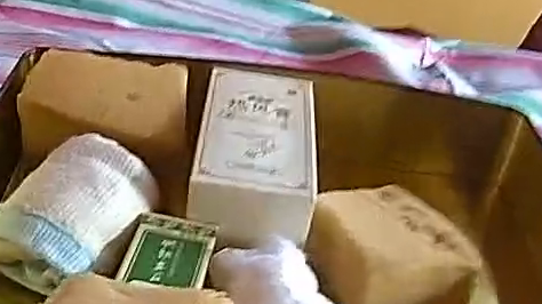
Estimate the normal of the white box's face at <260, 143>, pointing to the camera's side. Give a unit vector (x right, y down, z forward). [0.17, -0.81, -0.56]
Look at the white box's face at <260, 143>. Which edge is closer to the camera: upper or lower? lower
